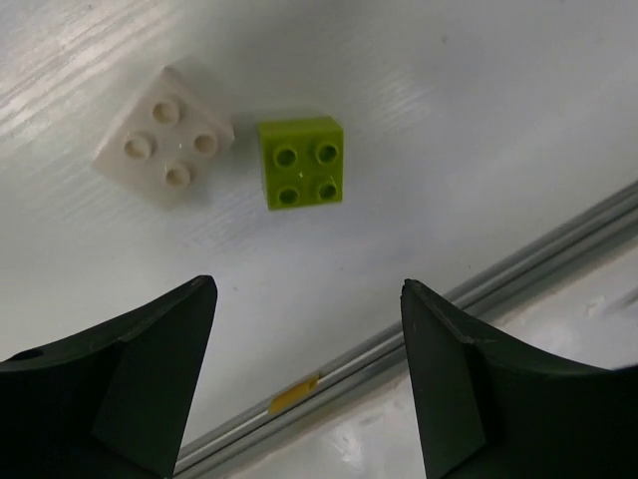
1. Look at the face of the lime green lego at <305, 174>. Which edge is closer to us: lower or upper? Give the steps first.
Normal (right, down, forward): [0.22, 0.47, -0.86]
Result: Upper
